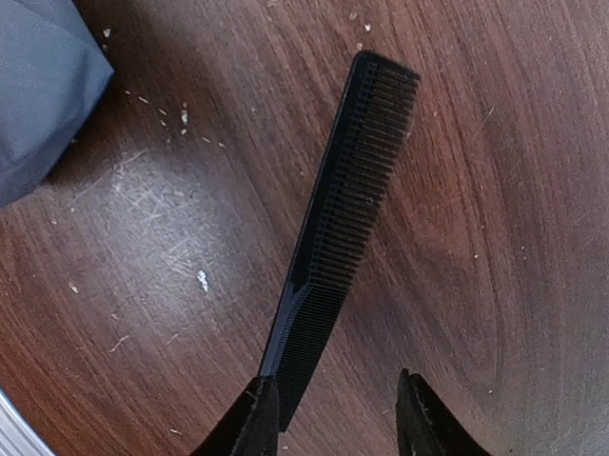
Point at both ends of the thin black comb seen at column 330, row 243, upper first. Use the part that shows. column 393, row 59 and column 265, row 425
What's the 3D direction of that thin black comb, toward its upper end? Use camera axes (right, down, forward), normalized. (0.30, -0.92, -0.24)
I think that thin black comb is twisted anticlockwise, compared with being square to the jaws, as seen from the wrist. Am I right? no
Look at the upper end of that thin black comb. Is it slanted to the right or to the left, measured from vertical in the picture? right
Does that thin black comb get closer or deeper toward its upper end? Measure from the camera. closer
